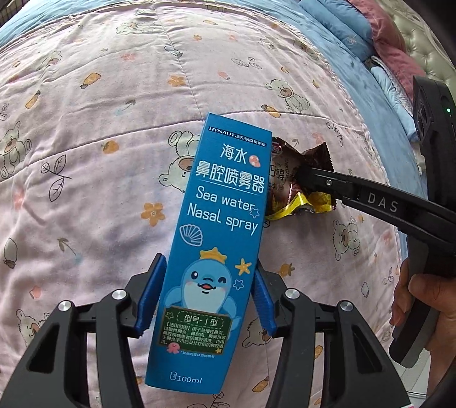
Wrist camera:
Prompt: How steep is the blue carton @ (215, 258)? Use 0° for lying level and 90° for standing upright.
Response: 2°

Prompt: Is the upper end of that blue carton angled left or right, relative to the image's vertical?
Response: right

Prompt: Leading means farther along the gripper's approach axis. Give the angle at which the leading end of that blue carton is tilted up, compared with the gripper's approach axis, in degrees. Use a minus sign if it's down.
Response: 60

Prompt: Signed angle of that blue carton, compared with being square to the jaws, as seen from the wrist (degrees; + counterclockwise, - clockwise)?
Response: -12

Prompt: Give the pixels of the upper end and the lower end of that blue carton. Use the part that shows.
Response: (237, 117) and (186, 395)

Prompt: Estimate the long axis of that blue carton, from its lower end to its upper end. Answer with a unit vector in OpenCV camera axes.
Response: (0.15, -0.94, 0.31)

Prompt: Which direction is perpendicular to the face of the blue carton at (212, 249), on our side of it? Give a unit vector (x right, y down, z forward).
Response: (0.23, -0.26, -0.94)

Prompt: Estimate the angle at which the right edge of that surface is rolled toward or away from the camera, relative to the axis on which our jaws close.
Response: away from the camera by 6°

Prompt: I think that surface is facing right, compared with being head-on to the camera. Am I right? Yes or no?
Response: yes

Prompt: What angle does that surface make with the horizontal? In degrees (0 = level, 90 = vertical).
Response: 7°

